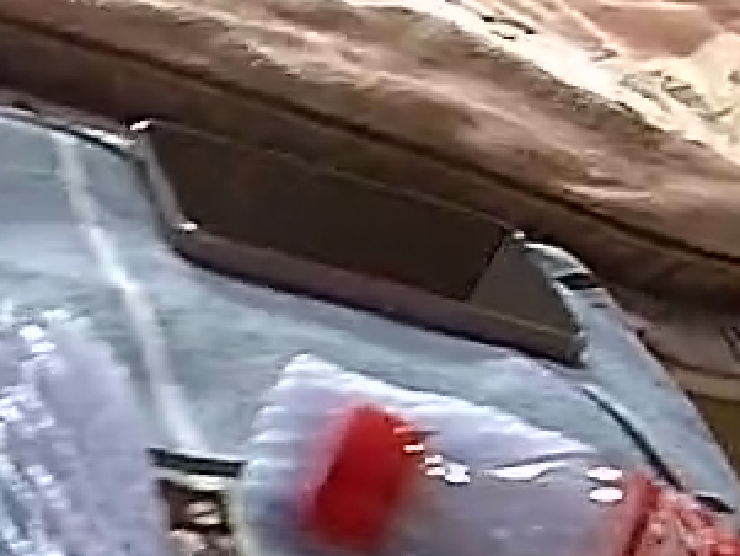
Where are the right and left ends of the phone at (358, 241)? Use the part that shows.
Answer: (588, 321) and (123, 170)
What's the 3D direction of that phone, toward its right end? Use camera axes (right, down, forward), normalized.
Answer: [0.88, 0.25, 0.40]
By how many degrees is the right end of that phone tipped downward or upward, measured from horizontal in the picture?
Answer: 18° downward
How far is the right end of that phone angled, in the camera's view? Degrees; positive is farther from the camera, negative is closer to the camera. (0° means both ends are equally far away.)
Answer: 24
